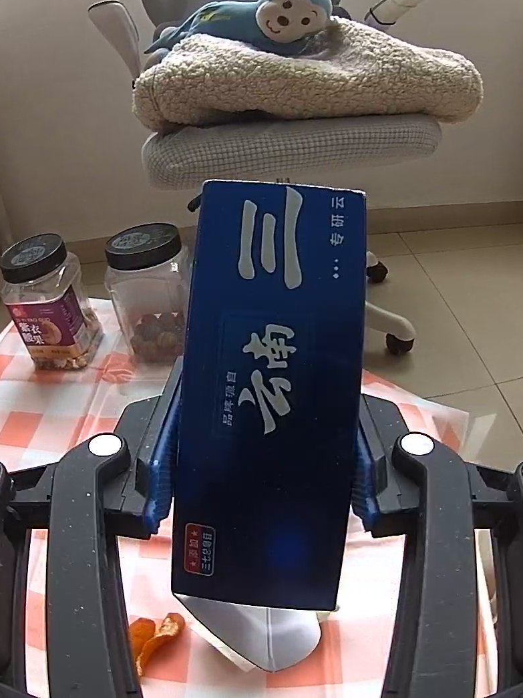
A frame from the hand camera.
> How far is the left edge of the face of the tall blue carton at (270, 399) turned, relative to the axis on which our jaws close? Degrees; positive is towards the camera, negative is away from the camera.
-2
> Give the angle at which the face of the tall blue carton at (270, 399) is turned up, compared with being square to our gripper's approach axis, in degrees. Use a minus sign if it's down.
25
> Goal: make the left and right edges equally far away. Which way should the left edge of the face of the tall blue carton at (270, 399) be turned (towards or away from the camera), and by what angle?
Turn it 1 deg towards the camera.
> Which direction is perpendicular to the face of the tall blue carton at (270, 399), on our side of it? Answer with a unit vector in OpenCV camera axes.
(-0.04, 0.03, -1.00)
